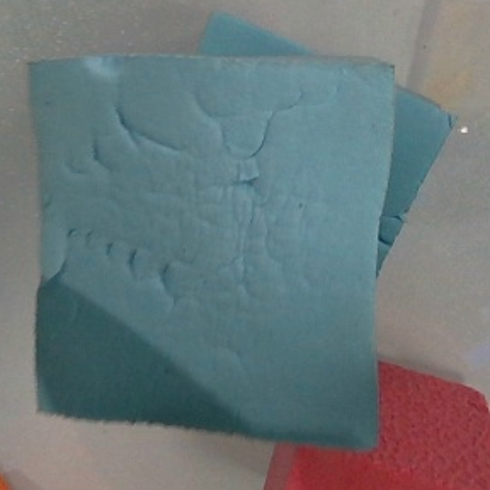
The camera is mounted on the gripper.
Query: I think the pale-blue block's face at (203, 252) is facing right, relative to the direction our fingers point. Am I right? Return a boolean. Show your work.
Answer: Normal (right, down, forward): (-0.09, 0.23, -0.97)
Fingers: (-0.08, -0.61, 0.79)
Result: false
